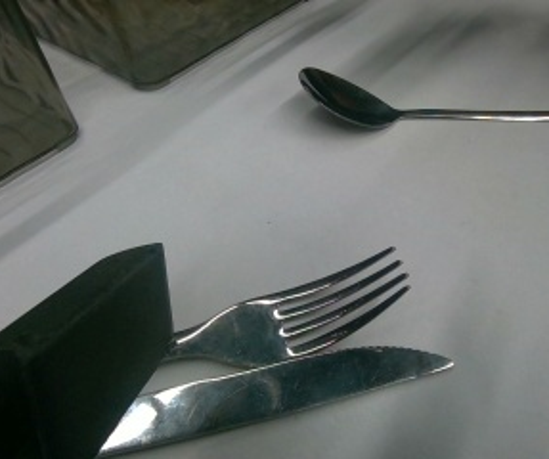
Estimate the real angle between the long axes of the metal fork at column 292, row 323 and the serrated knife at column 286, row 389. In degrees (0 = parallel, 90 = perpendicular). 4°
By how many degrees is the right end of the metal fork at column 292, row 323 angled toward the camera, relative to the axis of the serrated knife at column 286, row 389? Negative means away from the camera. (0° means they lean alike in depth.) -3
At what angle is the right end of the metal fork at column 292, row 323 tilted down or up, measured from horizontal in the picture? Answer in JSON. {"direction": "up", "degrees": 14}
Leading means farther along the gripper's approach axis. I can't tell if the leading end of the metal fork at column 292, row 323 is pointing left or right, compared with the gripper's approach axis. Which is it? Right
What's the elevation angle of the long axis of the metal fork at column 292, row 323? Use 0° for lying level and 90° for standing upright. 2°
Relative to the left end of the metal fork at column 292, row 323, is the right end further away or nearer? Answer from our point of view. Further away
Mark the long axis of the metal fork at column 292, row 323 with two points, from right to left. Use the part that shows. column 411, row 294 and column 162, row 354
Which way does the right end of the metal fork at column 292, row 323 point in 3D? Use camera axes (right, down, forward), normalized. [0.97, -0.17, 0.14]
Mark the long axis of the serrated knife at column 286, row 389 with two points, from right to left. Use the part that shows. column 449, row 352 and column 99, row 432
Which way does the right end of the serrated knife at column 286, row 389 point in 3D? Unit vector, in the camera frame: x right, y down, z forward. [0.99, -0.15, 0.08]
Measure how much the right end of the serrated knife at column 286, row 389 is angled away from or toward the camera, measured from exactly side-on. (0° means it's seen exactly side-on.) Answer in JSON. {"direction": "away", "degrees": 3}
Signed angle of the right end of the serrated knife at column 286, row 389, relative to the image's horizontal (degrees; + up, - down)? 13
